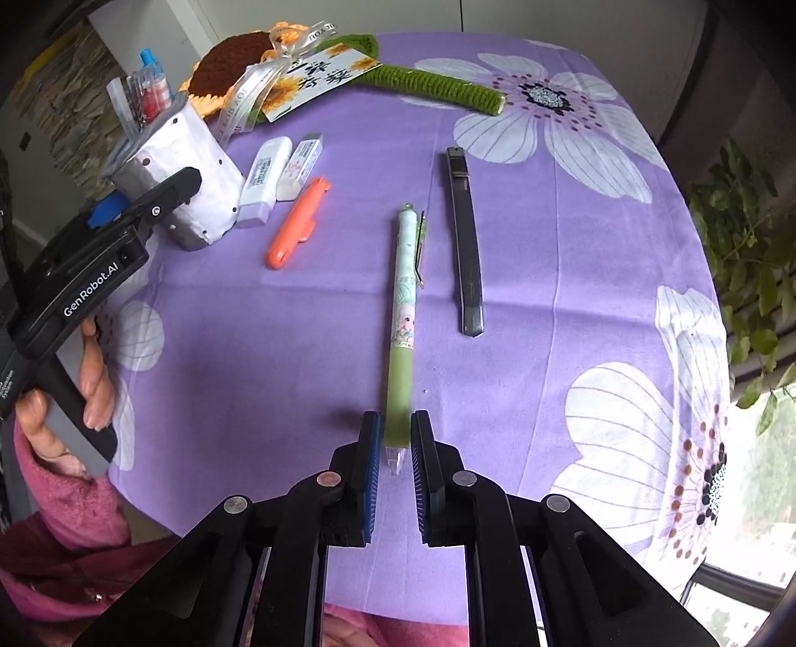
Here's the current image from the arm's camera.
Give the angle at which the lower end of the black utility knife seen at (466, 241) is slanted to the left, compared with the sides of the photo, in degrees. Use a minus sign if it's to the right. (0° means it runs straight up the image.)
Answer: -5
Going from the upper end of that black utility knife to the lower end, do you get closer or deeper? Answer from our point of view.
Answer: Closer
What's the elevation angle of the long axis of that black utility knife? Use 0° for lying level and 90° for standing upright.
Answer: 2°
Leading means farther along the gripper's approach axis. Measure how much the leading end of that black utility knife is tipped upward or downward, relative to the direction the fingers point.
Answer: 61° up
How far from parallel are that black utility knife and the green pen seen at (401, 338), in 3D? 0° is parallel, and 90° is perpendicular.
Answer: 3°
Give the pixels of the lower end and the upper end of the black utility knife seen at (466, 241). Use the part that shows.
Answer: (472, 337) and (455, 146)
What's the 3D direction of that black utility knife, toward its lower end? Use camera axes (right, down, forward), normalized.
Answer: (-0.03, 0.96, -0.29)
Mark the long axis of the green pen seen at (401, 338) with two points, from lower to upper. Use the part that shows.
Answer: (393, 471) and (408, 204)
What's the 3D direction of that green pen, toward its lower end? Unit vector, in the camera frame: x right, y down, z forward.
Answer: (-0.06, 0.94, -0.33)
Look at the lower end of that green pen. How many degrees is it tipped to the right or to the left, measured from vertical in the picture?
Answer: 3° left
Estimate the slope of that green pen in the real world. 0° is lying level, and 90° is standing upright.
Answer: 0°
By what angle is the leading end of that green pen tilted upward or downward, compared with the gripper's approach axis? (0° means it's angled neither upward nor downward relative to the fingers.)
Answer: 59° up
